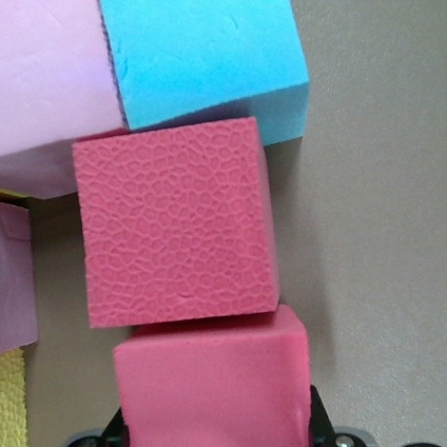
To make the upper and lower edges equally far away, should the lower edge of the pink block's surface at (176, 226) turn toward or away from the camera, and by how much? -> Turn it away from the camera by 6 degrees
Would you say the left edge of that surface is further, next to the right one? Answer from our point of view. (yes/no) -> Yes
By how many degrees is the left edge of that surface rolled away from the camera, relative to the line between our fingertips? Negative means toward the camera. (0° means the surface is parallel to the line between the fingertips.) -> 4
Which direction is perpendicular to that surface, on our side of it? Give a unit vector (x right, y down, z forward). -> [-0.14, -0.11, -0.98]
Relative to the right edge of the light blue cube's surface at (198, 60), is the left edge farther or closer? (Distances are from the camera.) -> Farther
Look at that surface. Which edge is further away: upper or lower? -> Upper
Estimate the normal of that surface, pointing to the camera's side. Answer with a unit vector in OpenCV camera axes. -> [-0.15, -0.07, -0.99]
